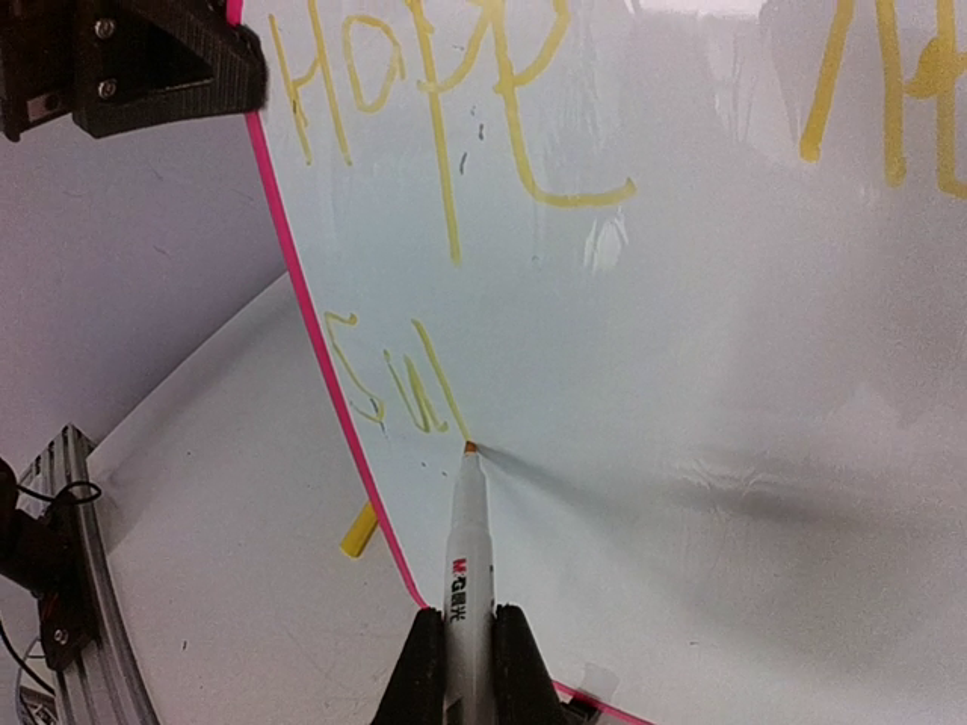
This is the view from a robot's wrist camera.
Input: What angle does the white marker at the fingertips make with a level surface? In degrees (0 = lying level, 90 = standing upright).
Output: 20 degrees.
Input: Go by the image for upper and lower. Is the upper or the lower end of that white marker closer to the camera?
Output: Lower.
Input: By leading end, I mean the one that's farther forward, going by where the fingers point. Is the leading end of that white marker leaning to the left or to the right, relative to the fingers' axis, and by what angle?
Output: 0 degrees.
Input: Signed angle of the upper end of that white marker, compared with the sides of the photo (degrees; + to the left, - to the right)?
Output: -1
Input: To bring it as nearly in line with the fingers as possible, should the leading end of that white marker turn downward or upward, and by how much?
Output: Turn it 1 degree up.
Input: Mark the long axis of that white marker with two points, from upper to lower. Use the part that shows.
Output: (470, 443) and (467, 724)
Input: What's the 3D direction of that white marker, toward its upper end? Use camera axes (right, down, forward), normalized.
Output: (-0.02, -0.43, 0.90)
